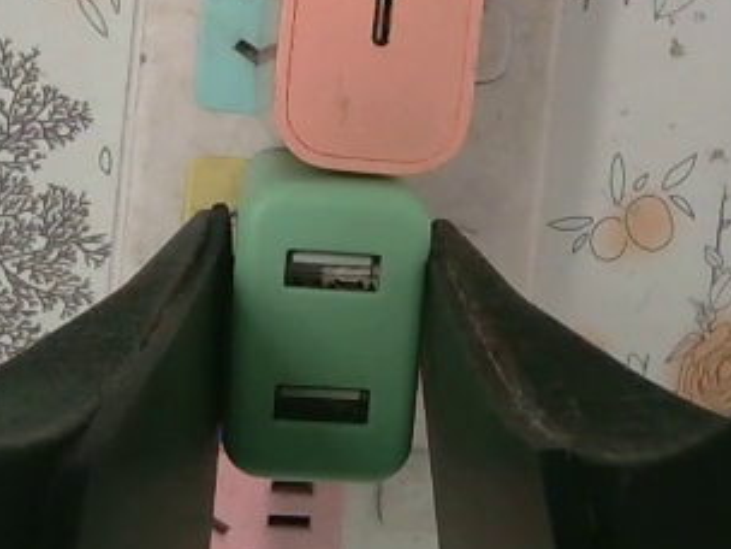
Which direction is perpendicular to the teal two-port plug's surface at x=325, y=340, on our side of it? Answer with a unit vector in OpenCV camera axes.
[0.14, 0.19, -0.97]

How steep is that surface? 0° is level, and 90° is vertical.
2 degrees

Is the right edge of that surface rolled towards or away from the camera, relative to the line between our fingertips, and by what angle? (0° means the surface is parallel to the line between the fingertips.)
away by 7 degrees

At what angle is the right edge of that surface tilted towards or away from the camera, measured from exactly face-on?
away by 6 degrees

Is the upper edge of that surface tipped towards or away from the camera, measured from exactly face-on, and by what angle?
towards by 15 degrees

